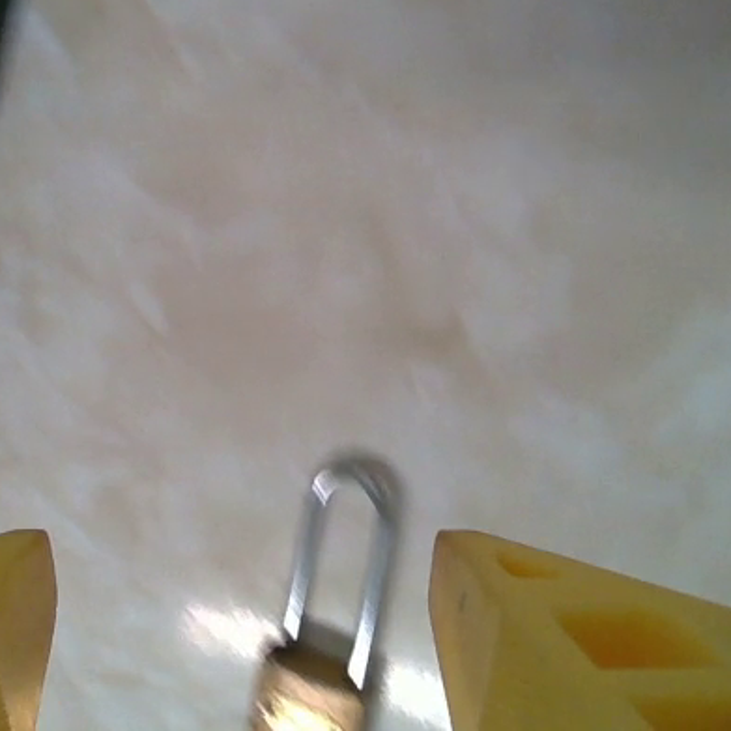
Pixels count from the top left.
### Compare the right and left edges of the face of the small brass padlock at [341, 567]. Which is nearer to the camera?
right

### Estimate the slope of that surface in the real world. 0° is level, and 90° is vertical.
0°

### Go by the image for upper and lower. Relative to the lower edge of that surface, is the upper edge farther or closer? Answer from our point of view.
closer

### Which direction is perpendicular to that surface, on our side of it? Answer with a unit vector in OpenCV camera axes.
[-0.34, 0.14, -0.93]

